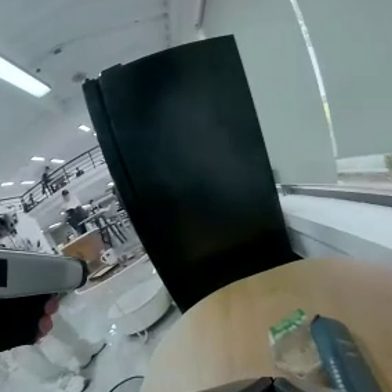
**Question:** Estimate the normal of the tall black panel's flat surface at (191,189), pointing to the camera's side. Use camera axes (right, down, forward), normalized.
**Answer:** (-0.03, 0.05, -1.00)

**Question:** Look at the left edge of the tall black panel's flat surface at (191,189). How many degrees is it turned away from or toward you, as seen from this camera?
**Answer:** away from me by 3°

